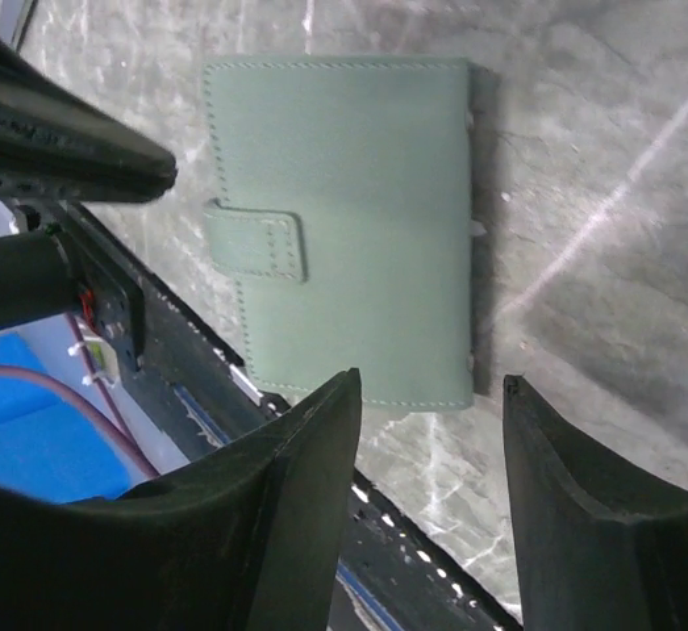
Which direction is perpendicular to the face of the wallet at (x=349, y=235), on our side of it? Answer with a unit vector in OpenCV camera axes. (-0.35, 0.40, -0.85)
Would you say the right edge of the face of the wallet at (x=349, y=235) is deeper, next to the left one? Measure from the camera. no
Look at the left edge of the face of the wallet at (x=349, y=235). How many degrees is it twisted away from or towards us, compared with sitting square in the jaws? 11 degrees away from us
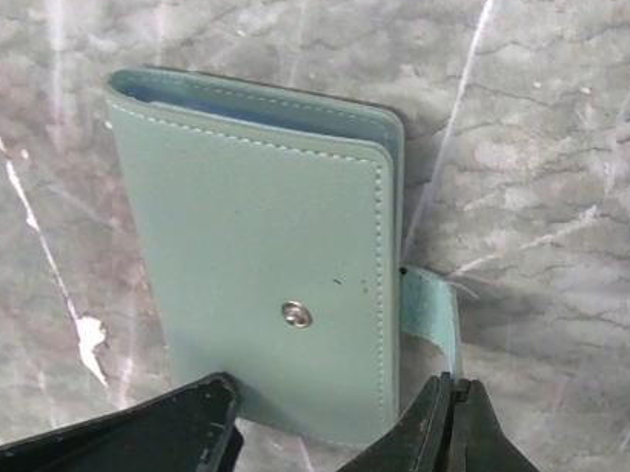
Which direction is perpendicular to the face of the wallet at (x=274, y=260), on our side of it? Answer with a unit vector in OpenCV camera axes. (-0.46, 0.49, -0.74)
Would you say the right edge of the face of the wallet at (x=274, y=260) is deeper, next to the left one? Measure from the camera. no
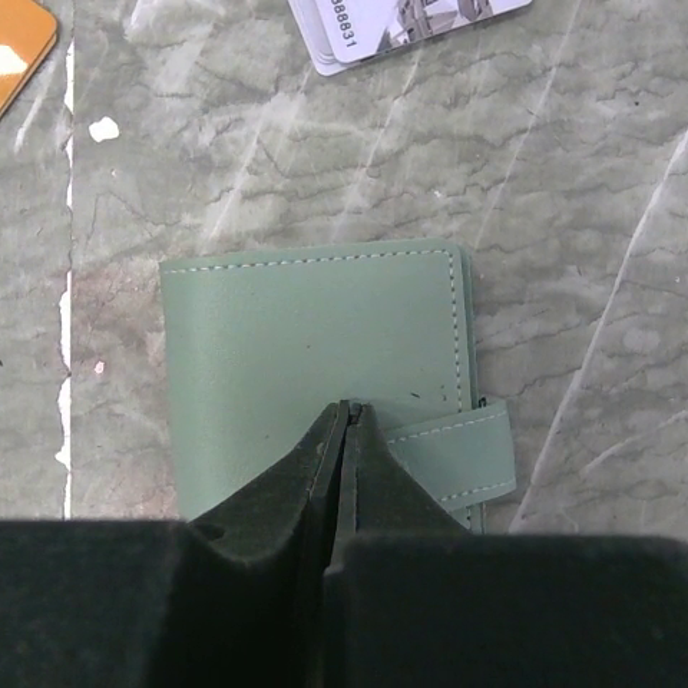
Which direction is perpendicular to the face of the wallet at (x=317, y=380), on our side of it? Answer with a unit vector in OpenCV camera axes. (-0.02, 0.10, -0.99)
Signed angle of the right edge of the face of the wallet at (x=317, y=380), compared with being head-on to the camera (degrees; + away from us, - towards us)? -4
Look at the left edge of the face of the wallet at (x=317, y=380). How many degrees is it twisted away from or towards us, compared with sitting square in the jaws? 1 degree towards us
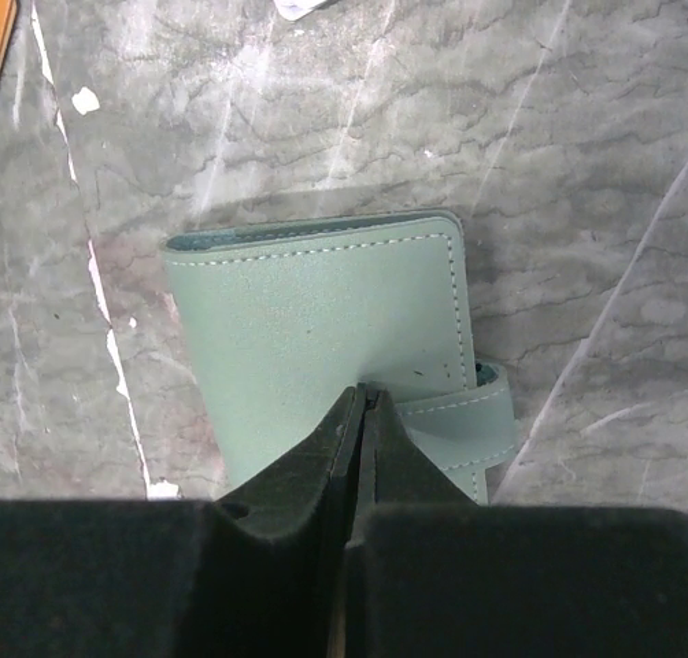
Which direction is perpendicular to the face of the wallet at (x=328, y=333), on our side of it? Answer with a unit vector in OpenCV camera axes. (-0.18, 0.31, -0.93)
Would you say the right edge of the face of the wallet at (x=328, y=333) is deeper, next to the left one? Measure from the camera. no
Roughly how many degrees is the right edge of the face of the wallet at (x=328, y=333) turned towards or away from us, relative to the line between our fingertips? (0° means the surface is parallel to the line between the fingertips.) 6 degrees towards us
